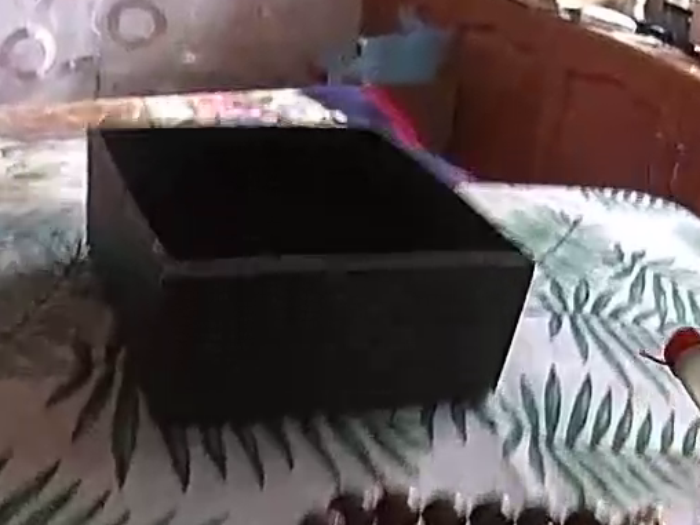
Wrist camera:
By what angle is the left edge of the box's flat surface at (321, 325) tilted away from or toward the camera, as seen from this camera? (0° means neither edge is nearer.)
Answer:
toward by 24°
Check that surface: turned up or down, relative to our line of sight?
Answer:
down
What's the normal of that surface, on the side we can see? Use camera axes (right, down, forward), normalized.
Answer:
x=0.37, y=0.48, z=-0.80
